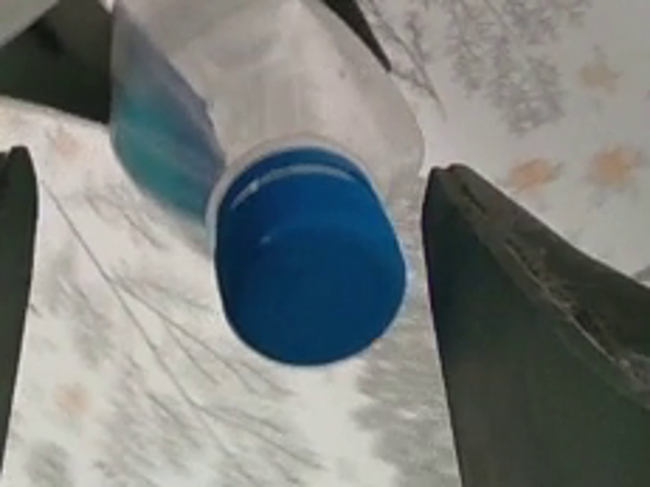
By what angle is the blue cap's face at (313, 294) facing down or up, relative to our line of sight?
30° down

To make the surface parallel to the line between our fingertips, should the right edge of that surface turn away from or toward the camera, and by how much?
turn it 3° toward the camera

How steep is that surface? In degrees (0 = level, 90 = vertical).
40°

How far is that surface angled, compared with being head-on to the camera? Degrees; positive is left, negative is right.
-7

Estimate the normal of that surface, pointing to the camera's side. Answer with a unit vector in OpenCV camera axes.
x=0.12, y=0.45, z=-0.88

